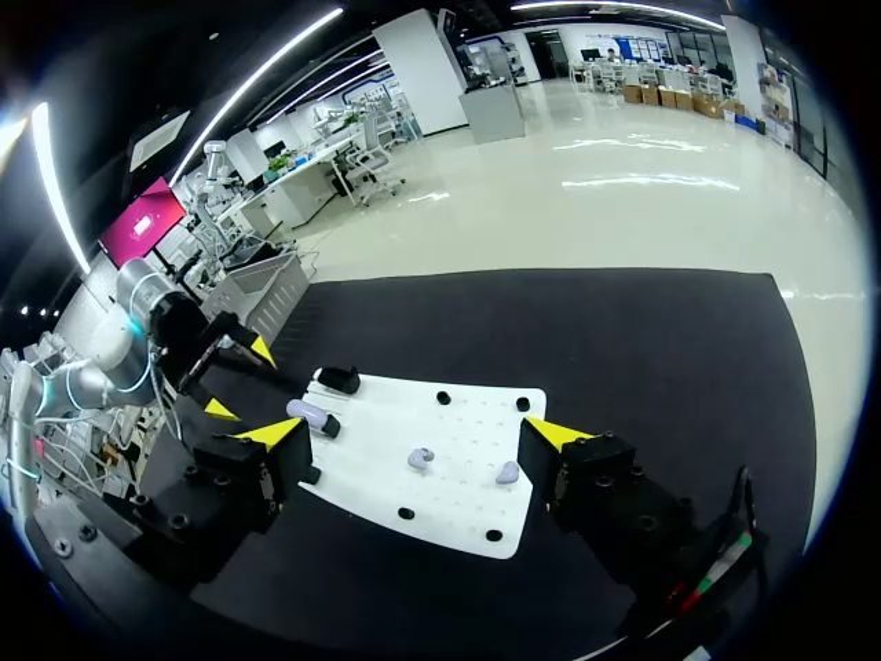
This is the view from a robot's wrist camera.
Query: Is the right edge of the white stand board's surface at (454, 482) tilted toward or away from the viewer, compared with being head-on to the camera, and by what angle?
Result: Toward the viewer by 16 deg.
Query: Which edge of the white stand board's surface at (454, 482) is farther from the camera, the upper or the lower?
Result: The upper edge.
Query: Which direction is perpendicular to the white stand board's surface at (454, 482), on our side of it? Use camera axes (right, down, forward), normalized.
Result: [-0.32, -0.62, -0.72]
